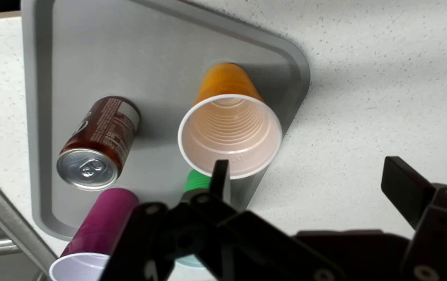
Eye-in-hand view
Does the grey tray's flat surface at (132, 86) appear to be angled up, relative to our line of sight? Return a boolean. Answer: False
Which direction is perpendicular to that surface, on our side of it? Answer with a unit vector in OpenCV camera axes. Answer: [0.03, 0.58, -0.81]
